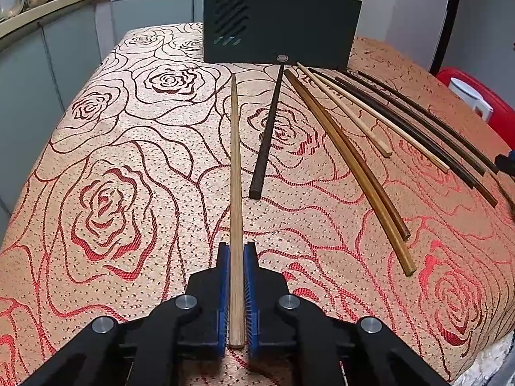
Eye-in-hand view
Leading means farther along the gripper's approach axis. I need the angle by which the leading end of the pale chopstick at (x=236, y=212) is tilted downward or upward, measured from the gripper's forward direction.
29° up
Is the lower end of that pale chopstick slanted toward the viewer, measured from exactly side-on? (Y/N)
Y
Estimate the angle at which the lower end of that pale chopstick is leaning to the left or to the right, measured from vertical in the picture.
1° right
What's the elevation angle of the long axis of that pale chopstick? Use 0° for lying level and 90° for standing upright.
2°
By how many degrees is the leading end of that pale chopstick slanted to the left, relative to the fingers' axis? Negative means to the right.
0
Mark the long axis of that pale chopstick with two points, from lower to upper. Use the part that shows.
(x=237, y=349) and (x=234, y=74)
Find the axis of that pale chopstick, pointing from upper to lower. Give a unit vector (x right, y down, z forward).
(0.07, 0.72, -0.69)
